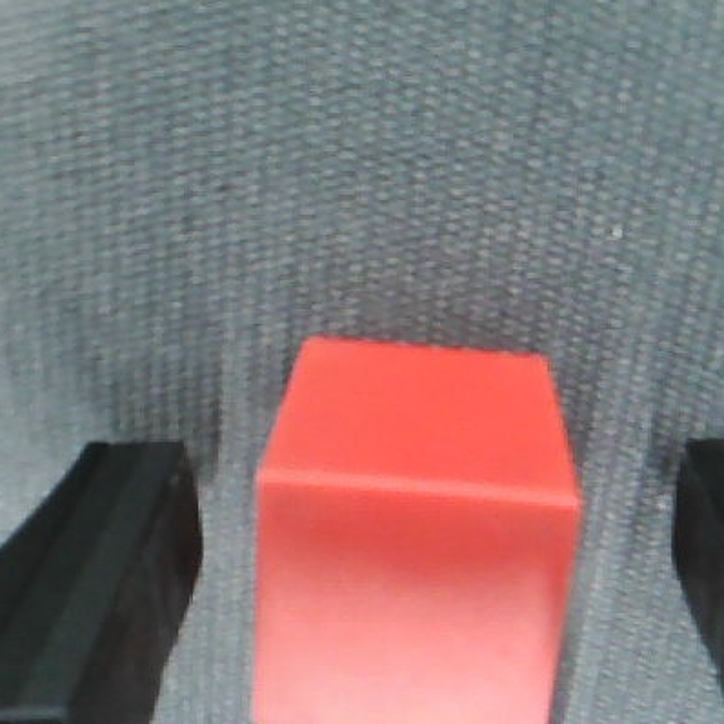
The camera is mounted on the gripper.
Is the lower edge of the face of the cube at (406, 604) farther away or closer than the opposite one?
Farther away.

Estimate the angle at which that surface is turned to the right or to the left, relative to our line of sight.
Left by 3°.

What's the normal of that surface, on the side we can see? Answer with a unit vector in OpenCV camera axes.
x=-0.09, y=0.43, z=-0.90

